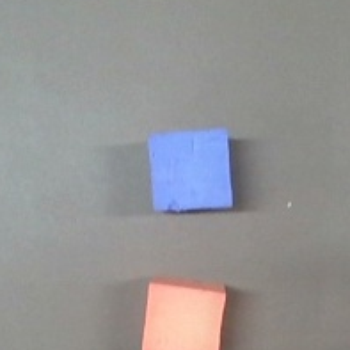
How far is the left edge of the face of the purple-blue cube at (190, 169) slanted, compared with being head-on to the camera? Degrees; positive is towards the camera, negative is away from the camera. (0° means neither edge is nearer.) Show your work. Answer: Normal (right, down, forward): (-0.05, -0.02, -1.00)
Result: -2
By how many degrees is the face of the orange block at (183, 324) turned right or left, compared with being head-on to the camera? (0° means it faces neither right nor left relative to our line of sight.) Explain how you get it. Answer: Normal (right, down, forward): (-0.07, -0.09, -0.99)
Result: left by 3 degrees
